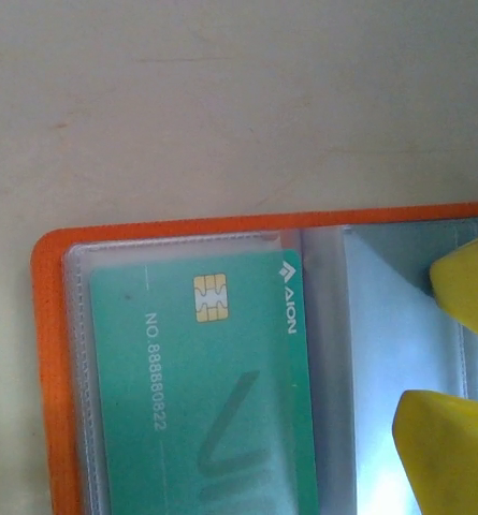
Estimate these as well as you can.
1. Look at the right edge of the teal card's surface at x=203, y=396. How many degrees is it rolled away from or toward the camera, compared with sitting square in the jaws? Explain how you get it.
Normal (right, down, forward): x=0.39, y=-0.01, z=-0.92
Line between the fingertips: x=0.99, y=-0.02, z=0.13
Result: away by 15 deg
